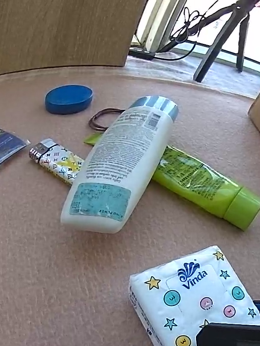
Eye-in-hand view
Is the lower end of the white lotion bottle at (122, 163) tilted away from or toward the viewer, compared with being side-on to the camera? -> Toward the viewer
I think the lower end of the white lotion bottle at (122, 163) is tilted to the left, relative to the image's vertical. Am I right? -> Yes
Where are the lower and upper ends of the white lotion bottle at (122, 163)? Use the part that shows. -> (87, 235) and (164, 96)
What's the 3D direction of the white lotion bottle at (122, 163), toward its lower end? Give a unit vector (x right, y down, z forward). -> x=-0.31, y=0.67, z=-0.68
